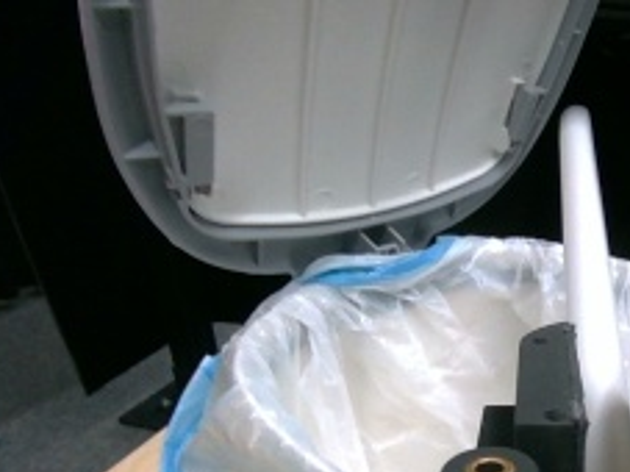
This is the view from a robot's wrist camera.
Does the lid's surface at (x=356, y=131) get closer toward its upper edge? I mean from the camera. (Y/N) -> Y
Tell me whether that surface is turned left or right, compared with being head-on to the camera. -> right
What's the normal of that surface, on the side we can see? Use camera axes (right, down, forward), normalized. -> [0.55, 0.46, -0.70]
